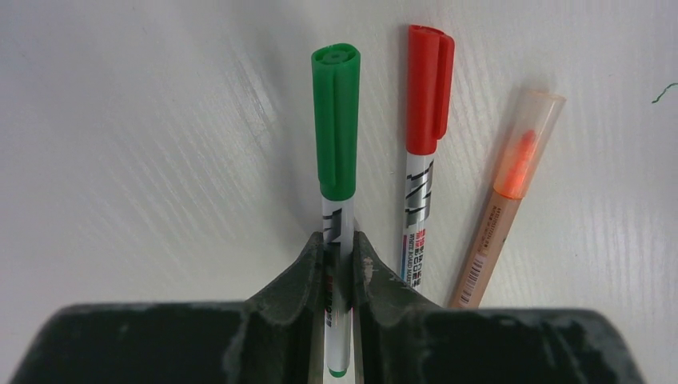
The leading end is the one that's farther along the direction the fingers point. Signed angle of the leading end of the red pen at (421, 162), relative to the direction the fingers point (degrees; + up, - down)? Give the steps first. Ends: upper (433, 25); lower (409, 289)
Axis, lower to upper (right, down, forward): x=-0.03, y=-0.88, z=-0.48
Fingers: x=0.00, y=-0.77, z=0.64
Result: 68
